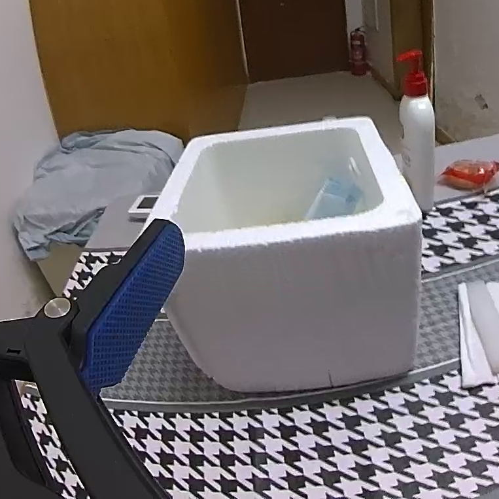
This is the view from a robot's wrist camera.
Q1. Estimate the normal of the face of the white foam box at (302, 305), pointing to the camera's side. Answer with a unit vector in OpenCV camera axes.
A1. x=-0.08, y=0.62, z=-0.78

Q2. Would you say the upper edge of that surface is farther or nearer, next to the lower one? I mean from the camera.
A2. Nearer

